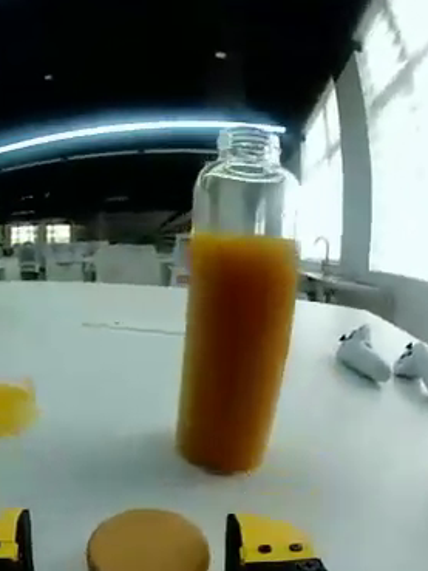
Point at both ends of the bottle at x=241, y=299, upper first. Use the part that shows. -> x=241, y=126 and x=221, y=472
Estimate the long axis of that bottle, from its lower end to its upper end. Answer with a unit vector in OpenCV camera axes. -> x=0.05, y=-1.00, z=-0.07
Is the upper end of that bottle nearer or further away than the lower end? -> nearer
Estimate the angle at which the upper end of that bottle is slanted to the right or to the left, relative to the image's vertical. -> 3 degrees right
